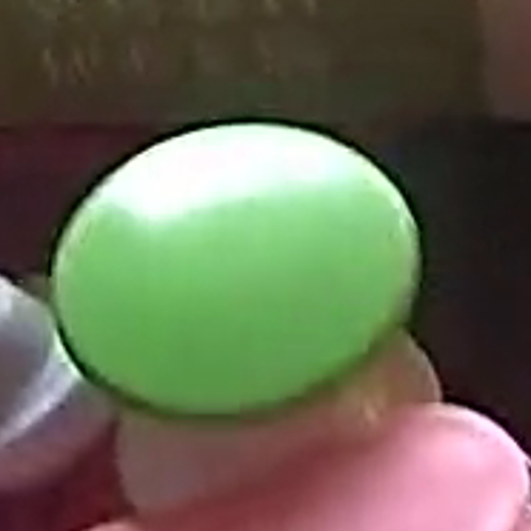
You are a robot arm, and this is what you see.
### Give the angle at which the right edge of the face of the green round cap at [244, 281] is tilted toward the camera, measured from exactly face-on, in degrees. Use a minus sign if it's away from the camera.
12

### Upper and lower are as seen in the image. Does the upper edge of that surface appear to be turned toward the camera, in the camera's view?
no

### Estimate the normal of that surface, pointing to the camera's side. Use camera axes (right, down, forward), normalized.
[-0.17, -0.58, -0.80]

